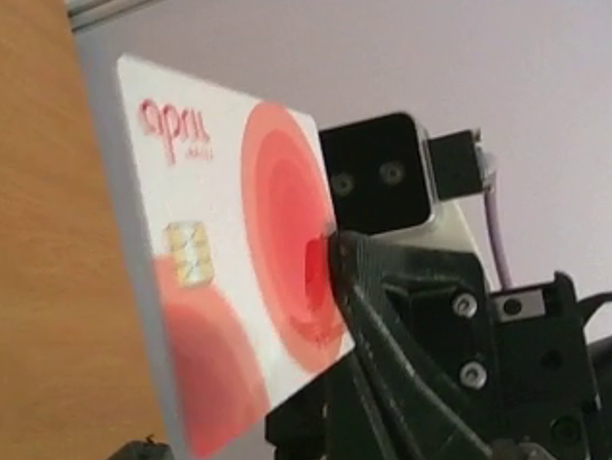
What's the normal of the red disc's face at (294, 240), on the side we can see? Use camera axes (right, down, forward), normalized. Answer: [0.94, -0.18, -0.30]
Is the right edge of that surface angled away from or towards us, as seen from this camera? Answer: Away from us.
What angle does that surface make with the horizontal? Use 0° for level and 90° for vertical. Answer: 11°.
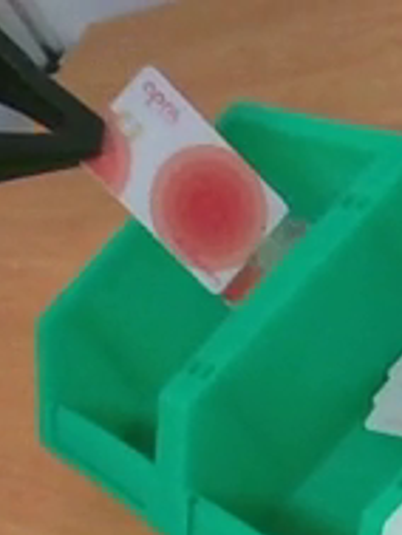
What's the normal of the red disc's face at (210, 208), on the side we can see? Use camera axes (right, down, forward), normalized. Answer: [0.37, -0.23, -0.90]
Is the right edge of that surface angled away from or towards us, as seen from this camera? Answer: Away from us.
